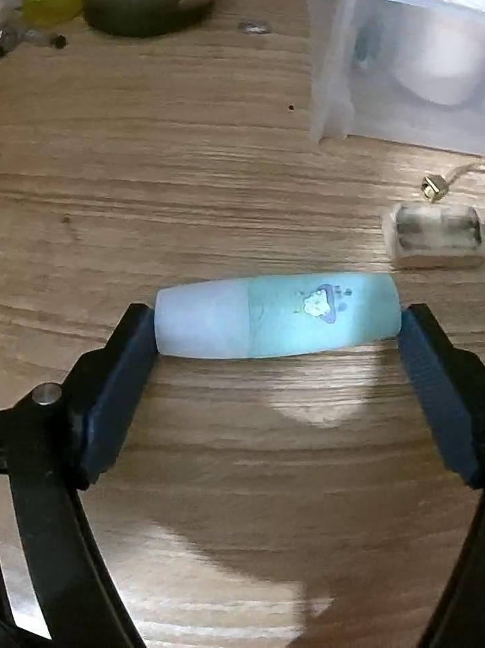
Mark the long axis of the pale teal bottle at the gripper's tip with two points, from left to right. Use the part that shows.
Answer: [153, 324] and [400, 305]
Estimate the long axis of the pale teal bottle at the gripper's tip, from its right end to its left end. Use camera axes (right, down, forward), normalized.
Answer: x=-1.00, y=0.07, z=0.04
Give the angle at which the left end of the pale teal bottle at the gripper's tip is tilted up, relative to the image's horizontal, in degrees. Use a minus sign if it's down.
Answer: -4
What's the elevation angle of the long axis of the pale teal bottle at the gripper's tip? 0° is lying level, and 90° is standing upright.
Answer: 5 degrees
